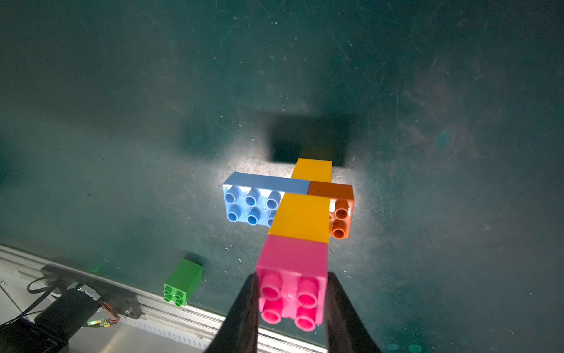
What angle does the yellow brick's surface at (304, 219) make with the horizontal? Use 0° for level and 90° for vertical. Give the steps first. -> Normal (right, down, forward): x=0.02, y=-0.88, z=-0.48
Up: x=-0.21, y=0.43, z=-0.87
Result: 88 degrees
